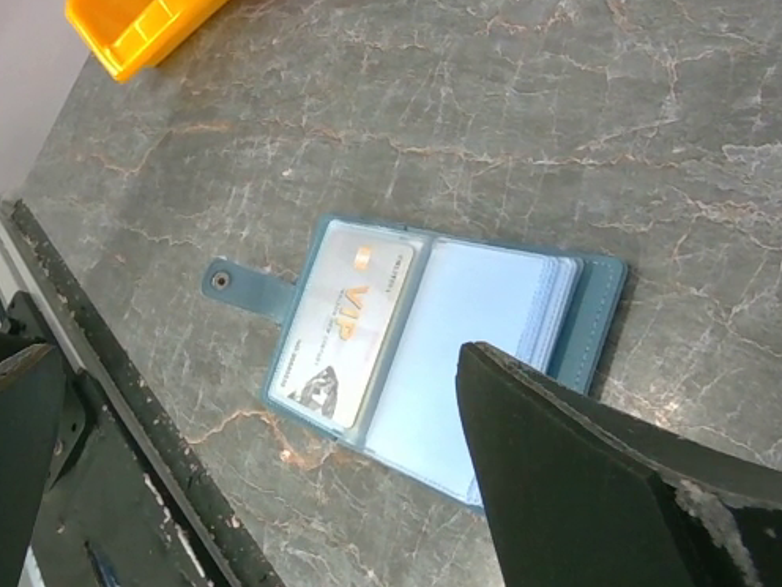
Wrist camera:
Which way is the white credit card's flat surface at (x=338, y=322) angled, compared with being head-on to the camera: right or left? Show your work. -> Normal (right, down, forward): x=-0.59, y=-0.27, z=-0.76
Result: left
